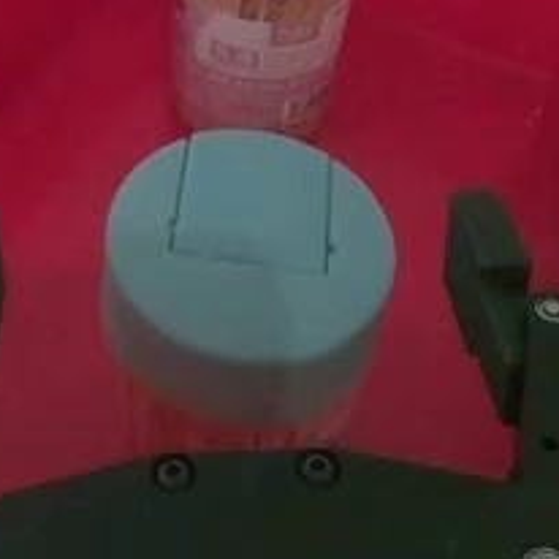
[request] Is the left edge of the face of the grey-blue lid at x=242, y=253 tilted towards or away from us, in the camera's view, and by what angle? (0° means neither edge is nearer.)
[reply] towards by 6 deg
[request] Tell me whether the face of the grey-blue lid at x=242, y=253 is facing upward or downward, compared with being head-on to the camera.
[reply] up
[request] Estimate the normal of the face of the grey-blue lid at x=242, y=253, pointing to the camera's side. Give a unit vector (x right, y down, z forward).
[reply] [0.11, -0.53, -0.84]
